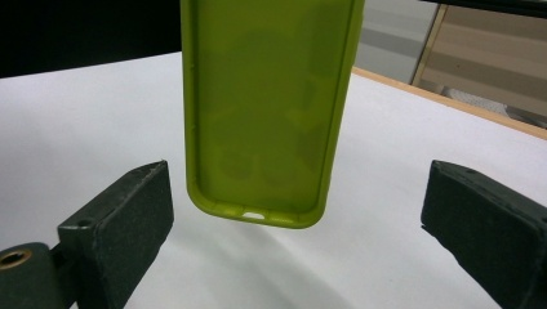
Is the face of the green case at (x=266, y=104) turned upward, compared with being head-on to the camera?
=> nope
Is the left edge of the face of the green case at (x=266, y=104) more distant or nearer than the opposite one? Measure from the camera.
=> more distant
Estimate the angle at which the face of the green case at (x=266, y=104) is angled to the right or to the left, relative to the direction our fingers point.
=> left by 9 deg
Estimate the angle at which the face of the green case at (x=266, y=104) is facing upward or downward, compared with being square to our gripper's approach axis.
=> down by 4 deg
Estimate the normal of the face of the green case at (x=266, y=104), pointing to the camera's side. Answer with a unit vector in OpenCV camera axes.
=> x=-0.15, y=0.37, z=-0.91
